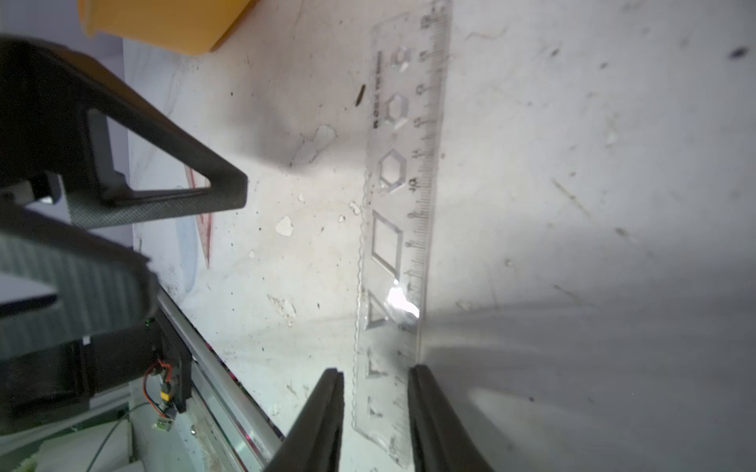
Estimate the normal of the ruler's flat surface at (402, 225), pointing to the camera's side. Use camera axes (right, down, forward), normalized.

(-0.63, 0.08, -0.78)

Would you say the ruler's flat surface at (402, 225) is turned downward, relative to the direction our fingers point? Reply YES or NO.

NO

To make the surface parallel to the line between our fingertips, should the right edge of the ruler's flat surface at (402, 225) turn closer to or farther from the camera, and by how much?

turn it farther from the camera by 39 degrees

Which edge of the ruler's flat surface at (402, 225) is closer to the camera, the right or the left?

right

